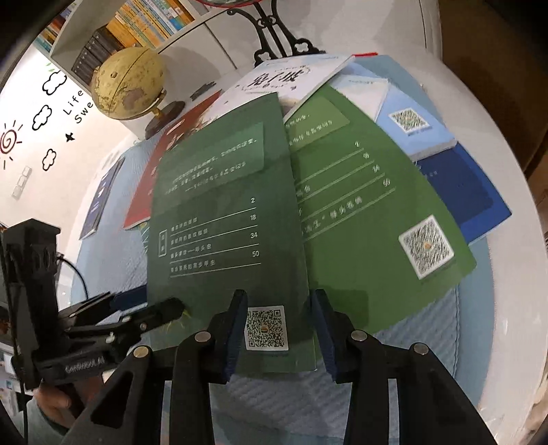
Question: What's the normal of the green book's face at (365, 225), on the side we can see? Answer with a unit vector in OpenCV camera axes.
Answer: (-0.38, -0.31, -0.87)

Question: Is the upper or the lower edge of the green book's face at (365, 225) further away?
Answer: upper

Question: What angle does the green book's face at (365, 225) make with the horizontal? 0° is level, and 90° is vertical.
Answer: 6°

